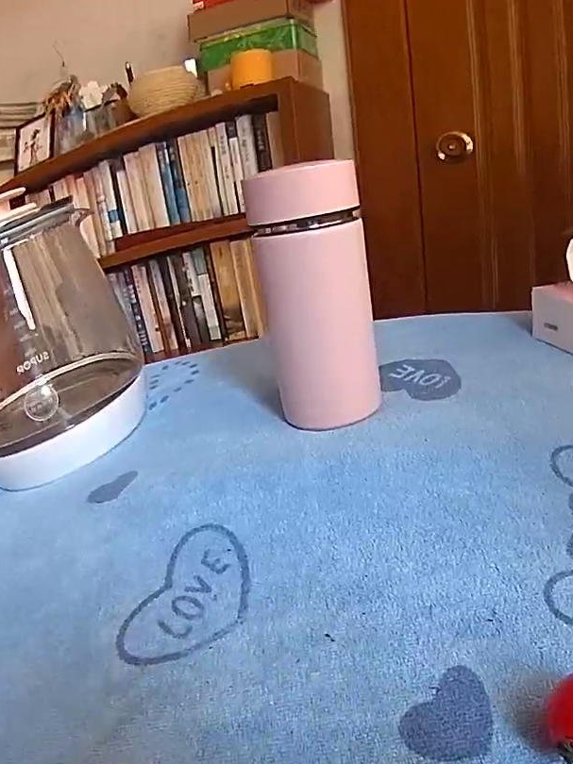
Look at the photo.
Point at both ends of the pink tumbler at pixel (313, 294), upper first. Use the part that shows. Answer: (294, 164) and (336, 427)
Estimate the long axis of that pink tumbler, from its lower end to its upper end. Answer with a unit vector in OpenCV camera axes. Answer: x=-0.21, y=-0.91, z=-0.36
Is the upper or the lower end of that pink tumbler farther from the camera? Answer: lower
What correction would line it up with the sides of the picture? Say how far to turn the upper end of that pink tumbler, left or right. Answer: turn it right by 9 degrees
